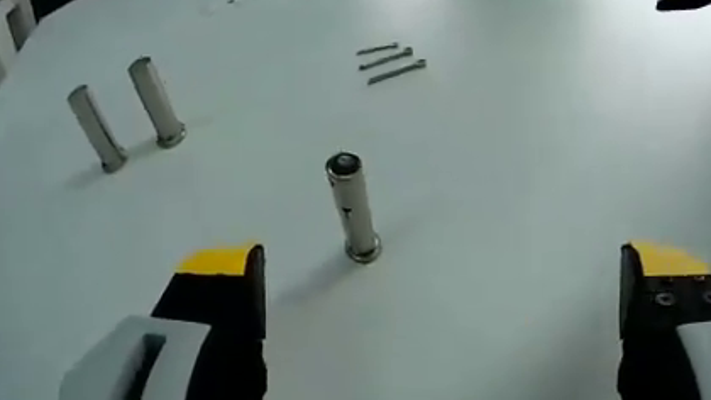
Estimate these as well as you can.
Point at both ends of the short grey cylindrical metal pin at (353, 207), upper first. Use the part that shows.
(341, 152) and (368, 262)
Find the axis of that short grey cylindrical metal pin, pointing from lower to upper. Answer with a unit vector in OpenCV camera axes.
[-0.13, -0.61, -0.78]
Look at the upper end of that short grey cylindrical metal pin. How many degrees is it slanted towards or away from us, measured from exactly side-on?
55° towards us.
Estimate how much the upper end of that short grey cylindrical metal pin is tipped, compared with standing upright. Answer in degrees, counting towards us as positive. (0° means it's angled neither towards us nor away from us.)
-1
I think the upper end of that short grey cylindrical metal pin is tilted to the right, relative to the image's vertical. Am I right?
No.
